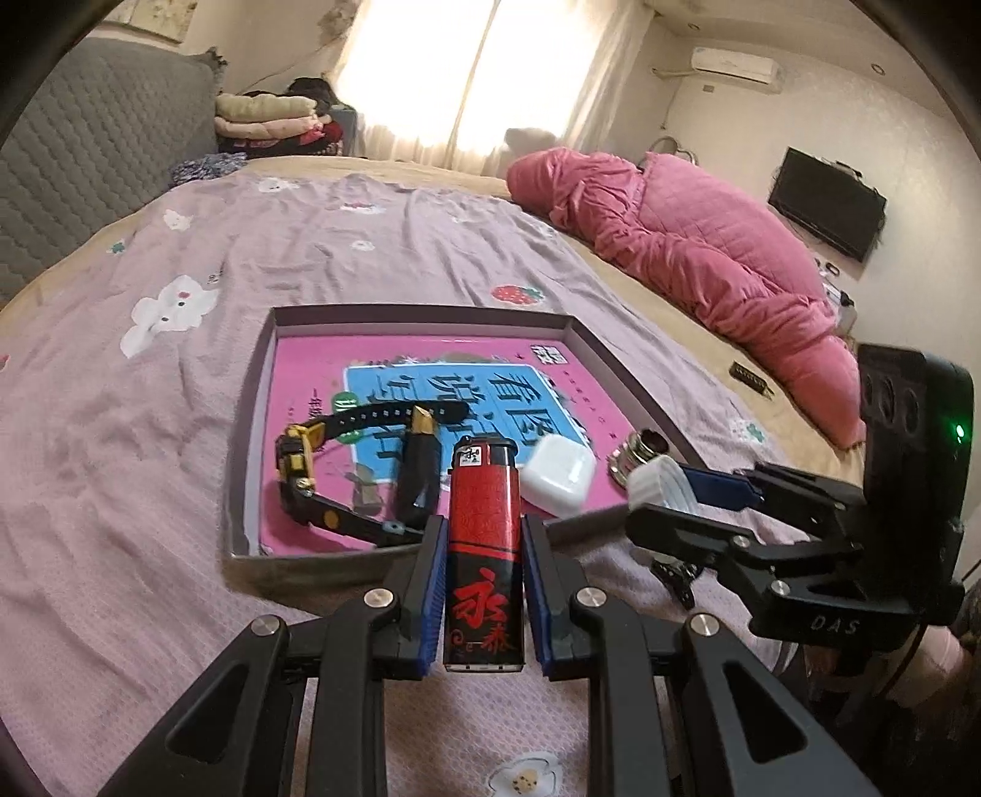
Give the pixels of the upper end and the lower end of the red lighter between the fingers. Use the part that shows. <484, 437> and <484, 672>
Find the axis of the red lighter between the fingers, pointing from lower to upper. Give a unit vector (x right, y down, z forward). [-0.01, -0.77, 0.64]
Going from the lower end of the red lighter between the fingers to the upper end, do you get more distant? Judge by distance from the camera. yes
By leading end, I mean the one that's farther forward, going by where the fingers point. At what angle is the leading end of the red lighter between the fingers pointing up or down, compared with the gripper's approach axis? 39° up
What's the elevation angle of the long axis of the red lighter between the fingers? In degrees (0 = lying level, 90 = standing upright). 10°
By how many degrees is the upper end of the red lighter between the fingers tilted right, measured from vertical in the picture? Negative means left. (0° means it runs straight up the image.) 0
